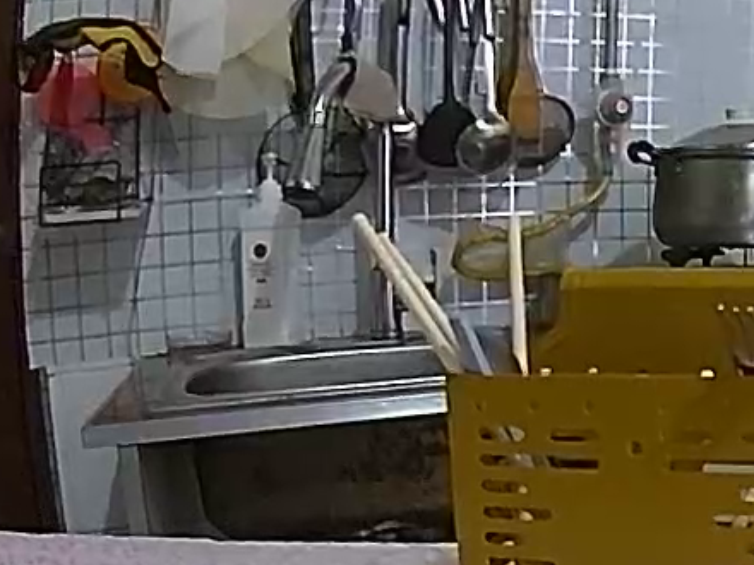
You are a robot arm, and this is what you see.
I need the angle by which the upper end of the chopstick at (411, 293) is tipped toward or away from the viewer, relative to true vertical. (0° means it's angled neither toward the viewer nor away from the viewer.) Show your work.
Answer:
Ends: upper (360, 215); lower (463, 370)
Axis, lower to upper (right, down, forward): (-0.57, -0.82, 0.00)
Up: (-0.06, -1.00, -0.06)
Result: 3° away.
